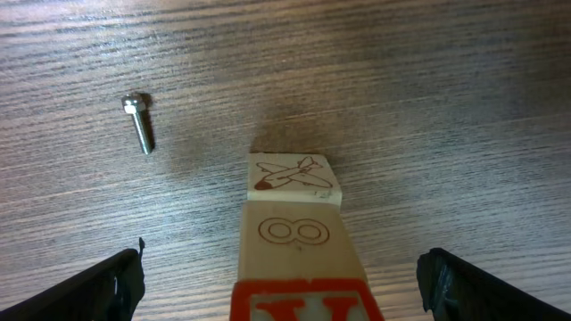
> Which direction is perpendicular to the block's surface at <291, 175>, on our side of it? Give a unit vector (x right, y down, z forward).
(0.05, -0.91, -0.42)
